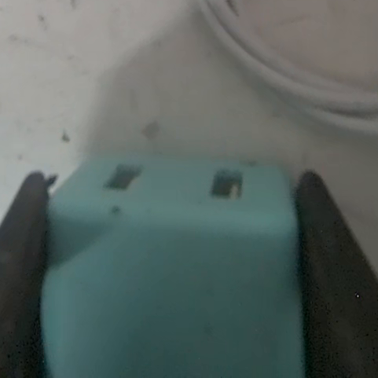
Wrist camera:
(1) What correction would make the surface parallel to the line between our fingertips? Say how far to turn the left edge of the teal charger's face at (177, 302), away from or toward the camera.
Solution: turn it 4 degrees toward the camera
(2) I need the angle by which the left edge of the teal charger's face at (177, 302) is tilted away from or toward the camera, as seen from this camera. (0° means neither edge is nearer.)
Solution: 5 degrees away
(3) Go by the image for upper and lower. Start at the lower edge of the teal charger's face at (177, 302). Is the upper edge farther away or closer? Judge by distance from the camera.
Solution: closer
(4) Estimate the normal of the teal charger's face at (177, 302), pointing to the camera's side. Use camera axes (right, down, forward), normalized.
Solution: [-0.05, 0.36, -0.93]
